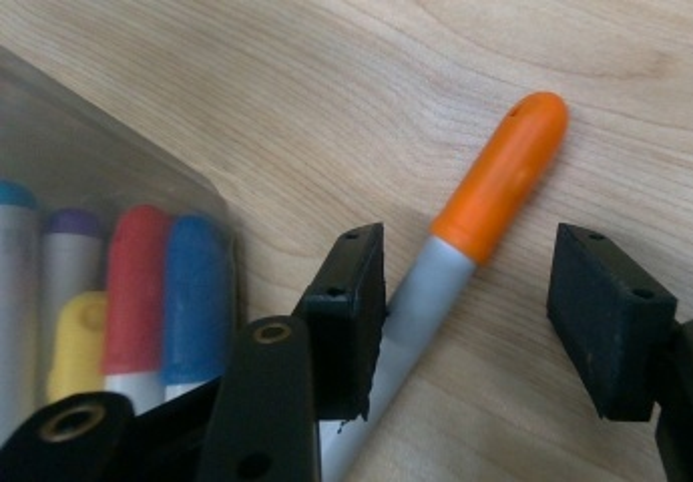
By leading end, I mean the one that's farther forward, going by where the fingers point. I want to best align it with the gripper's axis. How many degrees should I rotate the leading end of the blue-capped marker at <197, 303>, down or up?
Turn it down by 59 deg.
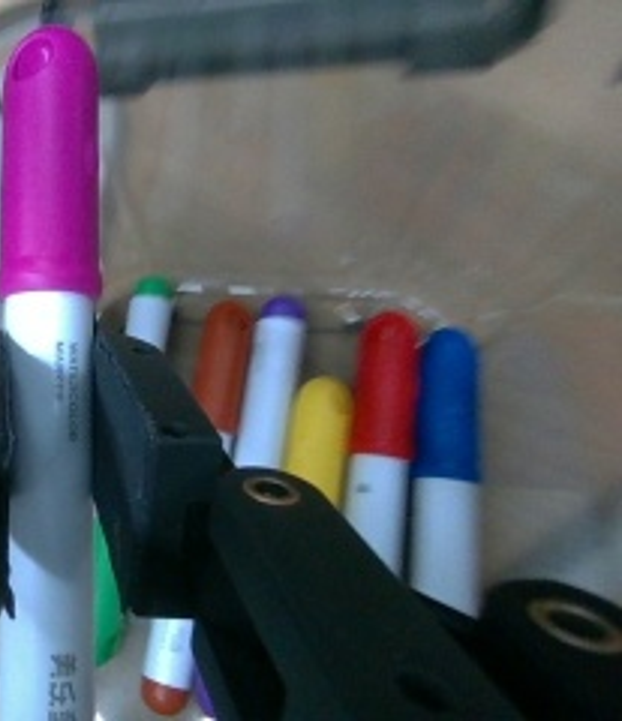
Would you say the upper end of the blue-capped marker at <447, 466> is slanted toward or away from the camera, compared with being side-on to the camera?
Away.
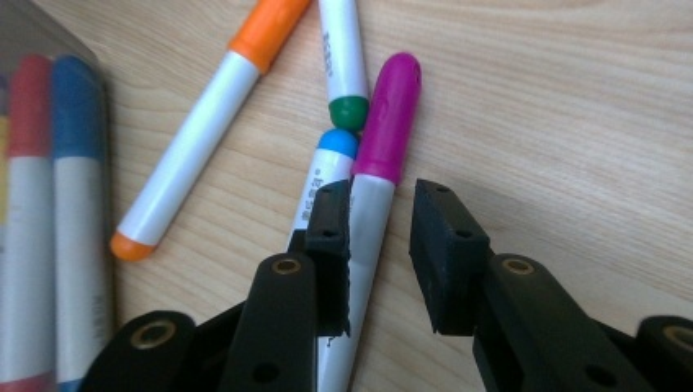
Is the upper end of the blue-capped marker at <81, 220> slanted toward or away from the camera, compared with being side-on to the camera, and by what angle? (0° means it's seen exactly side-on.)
Away by 13 deg.
